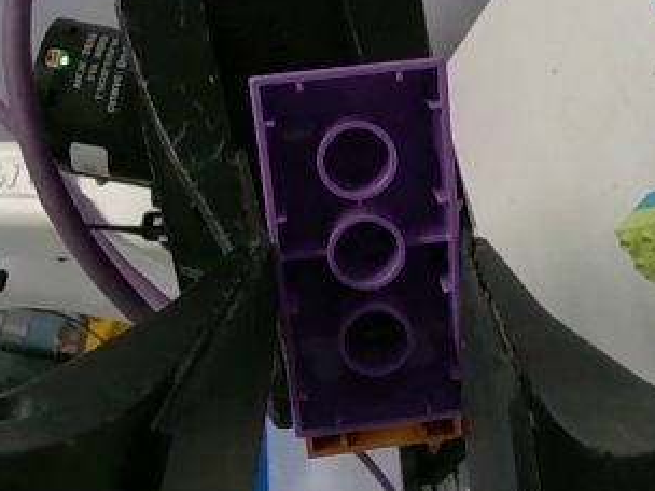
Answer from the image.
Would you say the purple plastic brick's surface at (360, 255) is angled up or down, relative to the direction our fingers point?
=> up
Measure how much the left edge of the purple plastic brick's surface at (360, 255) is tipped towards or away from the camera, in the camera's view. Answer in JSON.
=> {"direction": "towards", "degrees": 6}
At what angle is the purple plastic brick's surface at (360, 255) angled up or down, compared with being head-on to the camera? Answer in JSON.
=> {"direction": "down", "degrees": 15}
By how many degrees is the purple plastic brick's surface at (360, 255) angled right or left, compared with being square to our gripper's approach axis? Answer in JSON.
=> {"direction": "right", "degrees": 12}
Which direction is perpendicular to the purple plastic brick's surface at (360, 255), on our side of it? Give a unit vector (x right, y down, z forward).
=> x=0.06, y=0.25, z=-0.97
